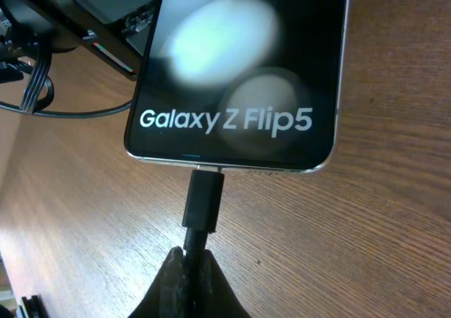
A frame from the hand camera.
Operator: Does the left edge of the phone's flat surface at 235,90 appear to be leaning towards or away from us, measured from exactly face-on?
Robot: Away
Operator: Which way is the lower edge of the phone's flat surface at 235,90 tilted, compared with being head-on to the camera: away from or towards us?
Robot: Towards
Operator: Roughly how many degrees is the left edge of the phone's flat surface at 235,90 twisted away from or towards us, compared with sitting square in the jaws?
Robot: Away by 26 deg
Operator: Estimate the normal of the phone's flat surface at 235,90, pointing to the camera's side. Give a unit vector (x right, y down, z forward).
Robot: x=-0.34, y=-0.23, z=-0.91
